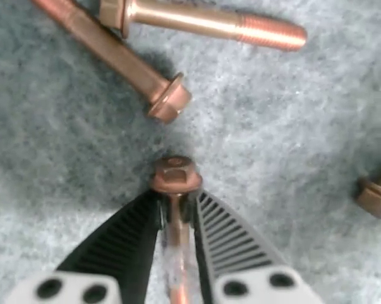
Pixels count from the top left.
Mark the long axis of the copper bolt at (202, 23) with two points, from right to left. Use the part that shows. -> (306, 36) and (99, 10)
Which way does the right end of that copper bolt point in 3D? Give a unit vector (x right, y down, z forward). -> (0.96, 0.01, 0.29)
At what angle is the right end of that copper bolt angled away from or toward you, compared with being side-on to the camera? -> 19° away from me
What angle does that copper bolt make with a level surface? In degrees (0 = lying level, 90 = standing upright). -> 4°
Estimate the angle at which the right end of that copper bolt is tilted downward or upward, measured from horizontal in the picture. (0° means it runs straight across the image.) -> 7° downward
